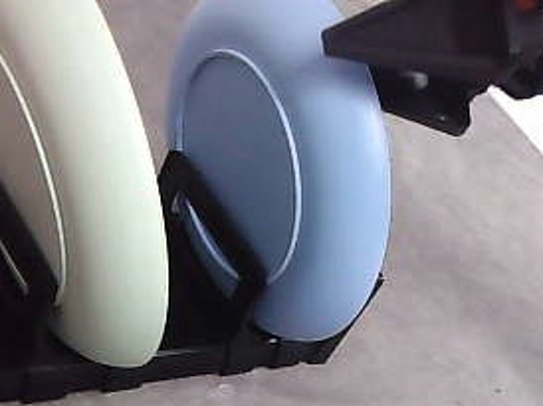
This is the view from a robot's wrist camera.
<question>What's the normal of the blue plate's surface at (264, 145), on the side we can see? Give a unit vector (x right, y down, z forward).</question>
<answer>[-0.85, 0.17, -0.50]</answer>
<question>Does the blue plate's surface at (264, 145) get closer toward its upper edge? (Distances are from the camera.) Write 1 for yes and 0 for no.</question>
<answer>1</answer>
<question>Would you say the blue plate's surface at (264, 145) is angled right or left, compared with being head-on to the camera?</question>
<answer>Left.</answer>
